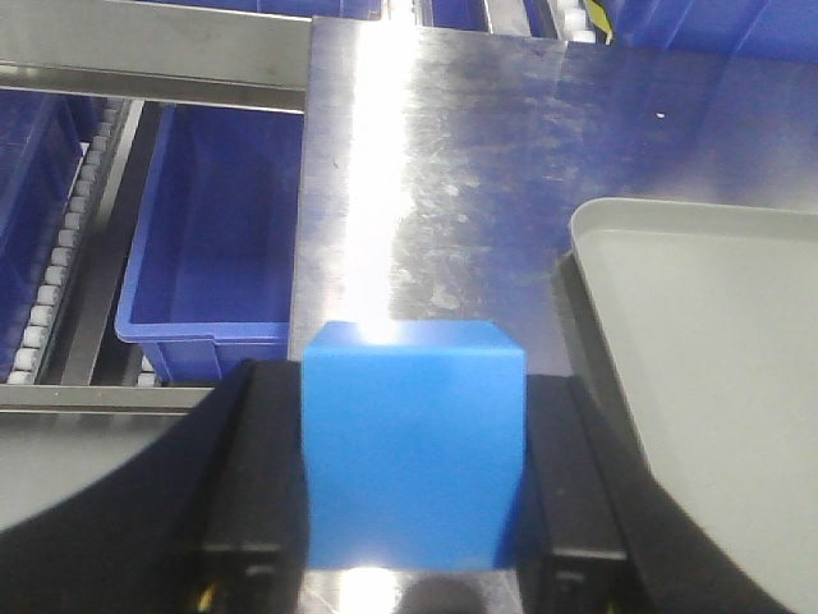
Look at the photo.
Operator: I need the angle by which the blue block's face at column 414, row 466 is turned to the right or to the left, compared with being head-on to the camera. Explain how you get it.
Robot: Normal (right, down, forward): (0.06, 0.24, -0.97)
Result: 4° right.
